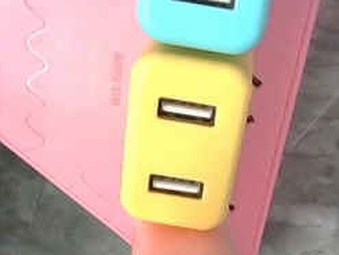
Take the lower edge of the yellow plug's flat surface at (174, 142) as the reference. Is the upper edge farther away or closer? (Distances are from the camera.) closer
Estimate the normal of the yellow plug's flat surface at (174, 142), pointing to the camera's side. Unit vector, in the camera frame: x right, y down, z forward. (-0.13, 0.41, -0.90)
